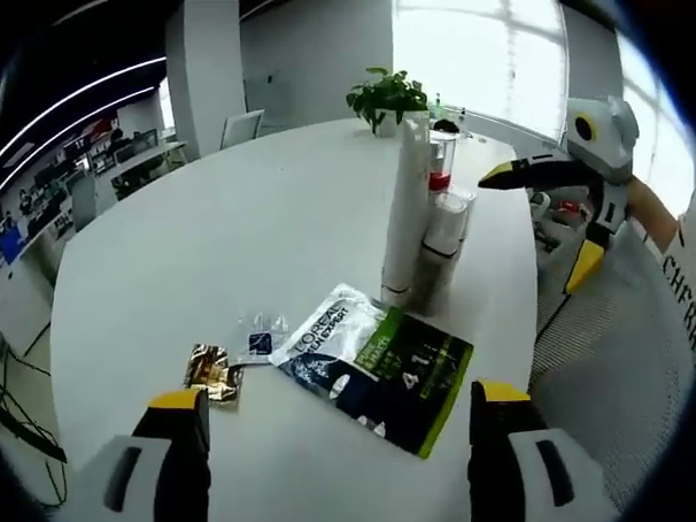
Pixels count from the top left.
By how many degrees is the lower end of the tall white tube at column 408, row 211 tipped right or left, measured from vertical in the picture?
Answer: 8° left
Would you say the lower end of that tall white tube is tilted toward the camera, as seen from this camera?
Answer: no
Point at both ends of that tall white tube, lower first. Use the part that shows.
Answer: column 392, row 304 and column 417, row 117
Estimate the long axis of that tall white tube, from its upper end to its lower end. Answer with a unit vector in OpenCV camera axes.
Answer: x=0.00, y=0.77, z=0.64
